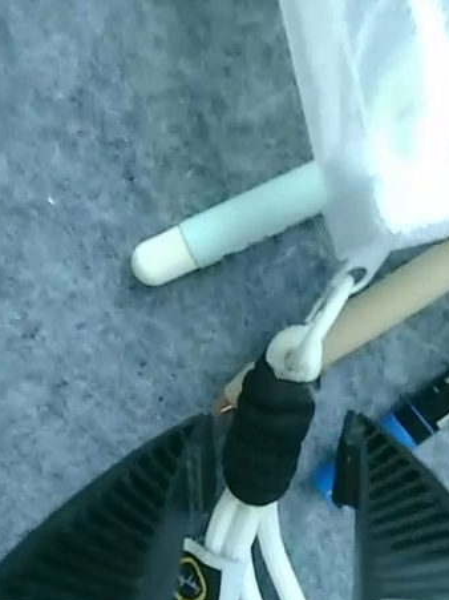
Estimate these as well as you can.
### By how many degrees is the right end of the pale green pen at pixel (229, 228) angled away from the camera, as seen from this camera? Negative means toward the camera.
-3

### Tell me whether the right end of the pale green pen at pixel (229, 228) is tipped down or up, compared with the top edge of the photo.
up

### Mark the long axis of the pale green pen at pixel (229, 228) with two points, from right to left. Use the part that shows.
(325, 181) and (134, 274)

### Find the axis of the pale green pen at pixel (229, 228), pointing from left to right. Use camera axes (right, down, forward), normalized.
[0.90, -0.43, -0.10]

